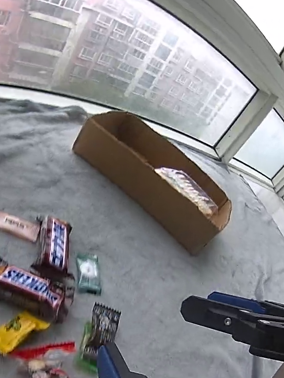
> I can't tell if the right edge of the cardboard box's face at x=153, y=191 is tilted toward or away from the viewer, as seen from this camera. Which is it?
toward
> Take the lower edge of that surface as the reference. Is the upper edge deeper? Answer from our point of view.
no
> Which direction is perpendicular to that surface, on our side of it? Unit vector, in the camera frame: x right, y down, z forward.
[-0.40, 0.34, -0.85]
